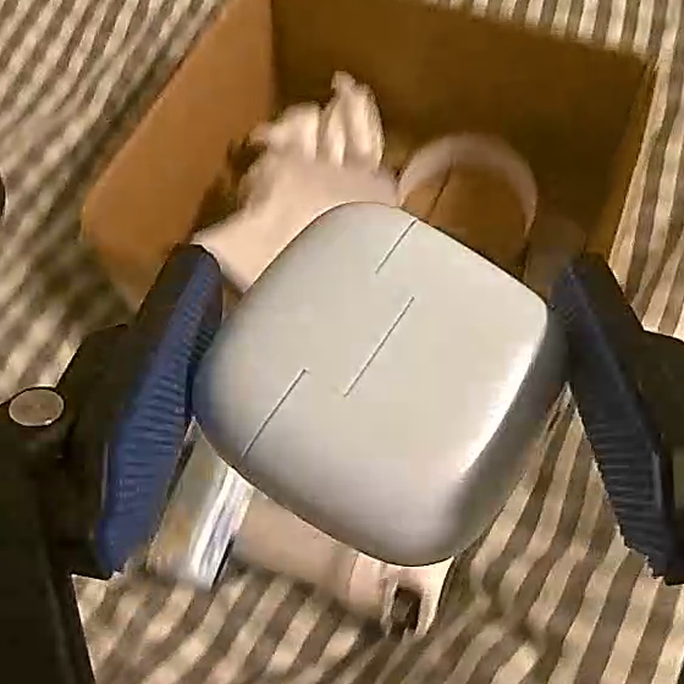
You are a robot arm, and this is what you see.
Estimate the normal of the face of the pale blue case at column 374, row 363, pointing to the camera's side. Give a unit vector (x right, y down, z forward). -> [0.10, -0.35, -0.93]
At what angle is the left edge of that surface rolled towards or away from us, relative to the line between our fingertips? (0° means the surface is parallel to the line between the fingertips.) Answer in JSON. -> {"direction": "towards", "degrees": 8}
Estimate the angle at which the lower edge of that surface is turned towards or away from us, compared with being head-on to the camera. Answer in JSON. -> {"direction": "towards", "degrees": 19}
